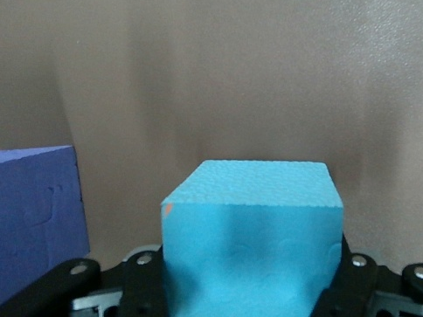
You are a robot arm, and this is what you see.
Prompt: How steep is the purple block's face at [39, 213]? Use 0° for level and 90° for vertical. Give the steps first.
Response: Normal (right, down, forward): (0.92, -0.08, -0.37)
Up: (-0.34, 0.20, -0.92)
Result: 89°

